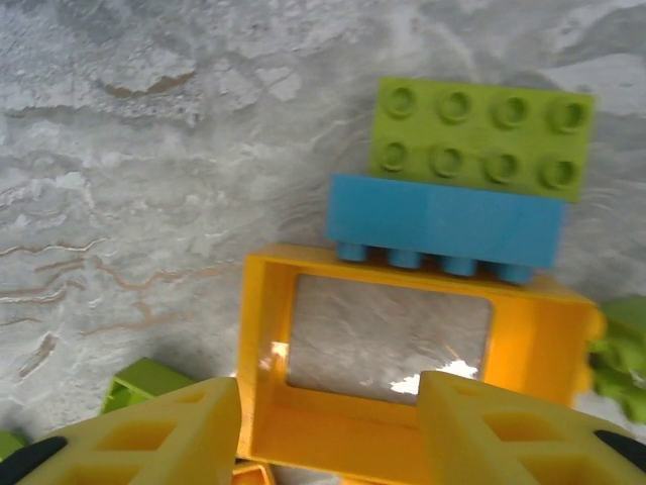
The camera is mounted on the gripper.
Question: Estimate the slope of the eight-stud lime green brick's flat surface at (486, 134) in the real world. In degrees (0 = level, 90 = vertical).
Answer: 0 degrees

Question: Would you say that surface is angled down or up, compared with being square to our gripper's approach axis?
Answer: up

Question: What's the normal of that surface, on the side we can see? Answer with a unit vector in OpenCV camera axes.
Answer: [-0.12, 0.08, -0.99]

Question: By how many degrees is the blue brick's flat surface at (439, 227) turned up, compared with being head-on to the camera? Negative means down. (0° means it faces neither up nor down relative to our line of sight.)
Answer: -2

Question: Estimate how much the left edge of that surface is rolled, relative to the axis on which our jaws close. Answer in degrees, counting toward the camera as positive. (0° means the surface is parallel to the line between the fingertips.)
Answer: -8

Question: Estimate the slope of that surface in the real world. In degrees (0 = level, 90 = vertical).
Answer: 1 degree

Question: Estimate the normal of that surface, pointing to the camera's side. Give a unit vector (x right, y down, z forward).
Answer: [-0.14, 0.07, -0.99]

